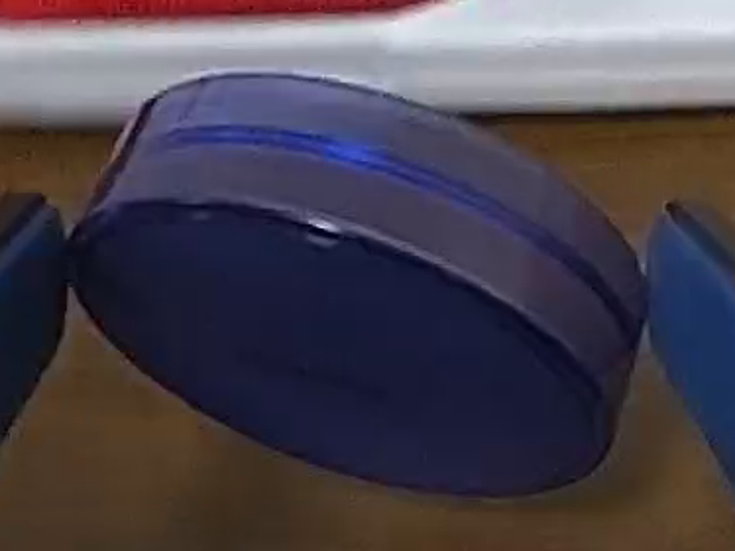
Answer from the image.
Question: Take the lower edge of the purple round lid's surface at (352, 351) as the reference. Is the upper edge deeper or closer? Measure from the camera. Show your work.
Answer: Normal (right, down, forward): (-0.30, 0.74, -0.60)
Result: closer

